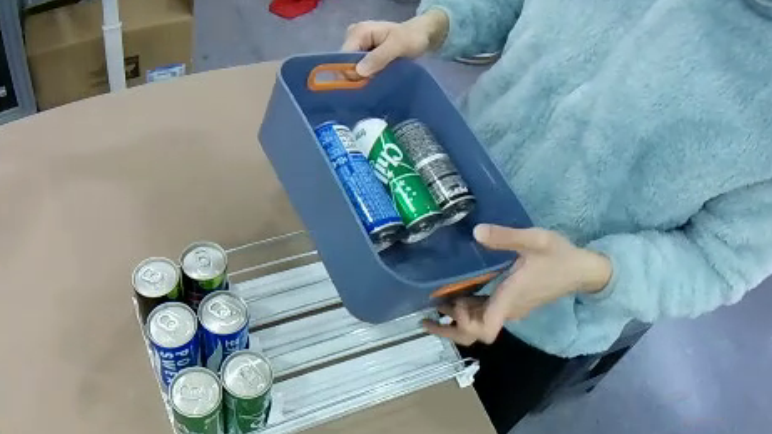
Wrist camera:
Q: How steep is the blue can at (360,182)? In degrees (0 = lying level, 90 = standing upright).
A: 8°.
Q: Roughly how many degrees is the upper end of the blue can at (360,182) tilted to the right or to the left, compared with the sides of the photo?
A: 31° left.
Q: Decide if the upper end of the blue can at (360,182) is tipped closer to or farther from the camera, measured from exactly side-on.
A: Farther.
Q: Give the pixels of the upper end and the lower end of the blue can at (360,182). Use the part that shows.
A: (324,122) and (395,241)
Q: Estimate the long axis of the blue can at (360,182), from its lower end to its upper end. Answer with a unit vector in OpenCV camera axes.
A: [-0.47, -0.81, 0.34]
